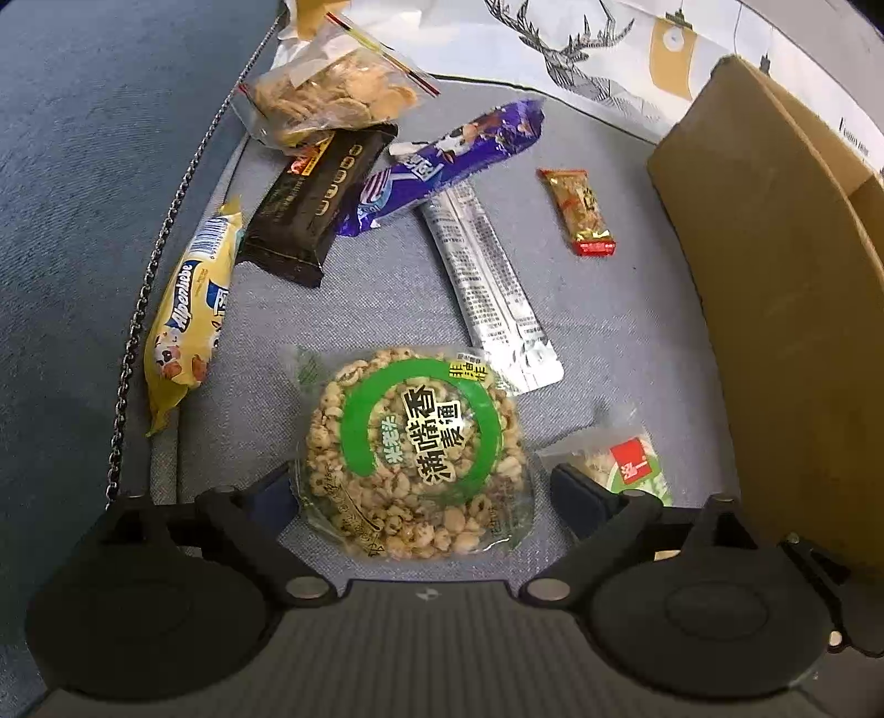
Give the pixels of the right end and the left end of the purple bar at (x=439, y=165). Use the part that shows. (x=548, y=110) and (x=335, y=229)
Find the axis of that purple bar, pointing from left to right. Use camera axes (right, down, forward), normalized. (0.82, -0.28, -0.50)
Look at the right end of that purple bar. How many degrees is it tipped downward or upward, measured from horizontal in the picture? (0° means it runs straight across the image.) up by 29°
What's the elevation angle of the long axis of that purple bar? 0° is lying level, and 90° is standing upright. 44°
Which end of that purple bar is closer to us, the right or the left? right
